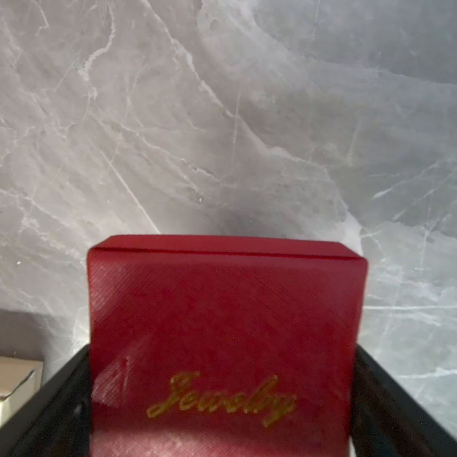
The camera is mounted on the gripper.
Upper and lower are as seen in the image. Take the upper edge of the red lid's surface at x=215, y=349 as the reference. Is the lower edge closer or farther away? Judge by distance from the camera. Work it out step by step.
Normal (right, down, forward): (0.02, 0.14, -0.99)
Result: farther away
